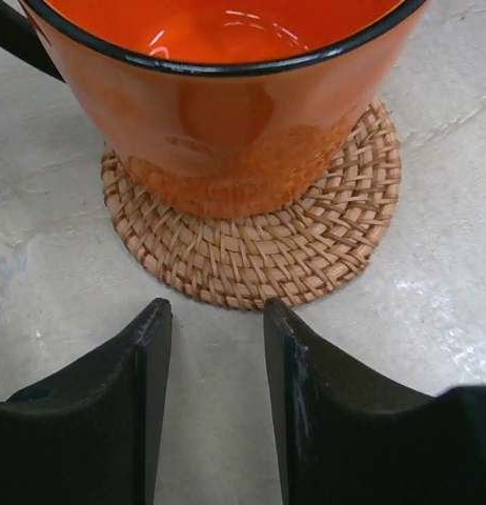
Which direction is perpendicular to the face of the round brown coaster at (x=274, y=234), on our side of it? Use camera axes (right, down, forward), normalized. (0.02, -0.23, -0.97)
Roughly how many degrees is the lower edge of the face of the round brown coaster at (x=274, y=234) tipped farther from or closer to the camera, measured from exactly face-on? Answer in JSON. {"direction": "closer", "degrees": 15}
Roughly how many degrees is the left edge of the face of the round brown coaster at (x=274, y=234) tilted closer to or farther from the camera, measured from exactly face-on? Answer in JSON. {"direction": "closer", "degrees": 5}
